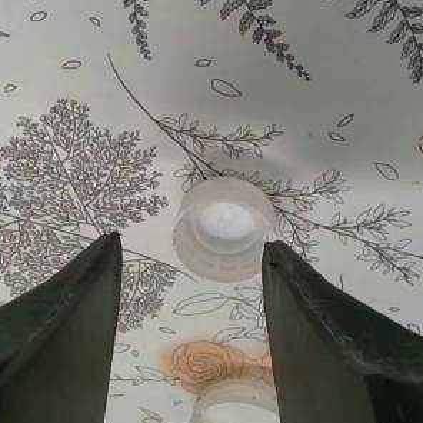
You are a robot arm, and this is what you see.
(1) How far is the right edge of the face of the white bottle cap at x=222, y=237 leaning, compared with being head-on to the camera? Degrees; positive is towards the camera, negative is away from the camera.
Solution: 3
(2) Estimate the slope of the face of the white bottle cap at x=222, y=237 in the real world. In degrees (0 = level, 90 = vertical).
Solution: 8°
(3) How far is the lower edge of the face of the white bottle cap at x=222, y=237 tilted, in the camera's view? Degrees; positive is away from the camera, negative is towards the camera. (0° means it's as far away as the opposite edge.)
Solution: 28
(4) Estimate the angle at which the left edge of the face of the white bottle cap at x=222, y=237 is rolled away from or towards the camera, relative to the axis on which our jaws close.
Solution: away from the camera by 4°
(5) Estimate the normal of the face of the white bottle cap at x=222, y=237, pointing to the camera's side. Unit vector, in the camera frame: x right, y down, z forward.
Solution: [-0.06, 0.43, -0.90]
